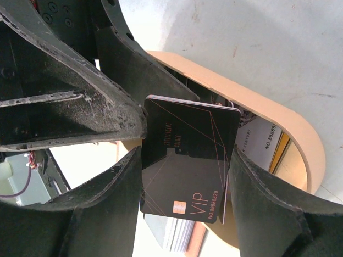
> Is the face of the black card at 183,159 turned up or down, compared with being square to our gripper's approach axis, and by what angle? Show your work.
Normal (right, down, forward): [-0.14, 0.44, -0.89]
Fingers: [0.04, -0.79, 0.62]
Result: up by 26 degrees
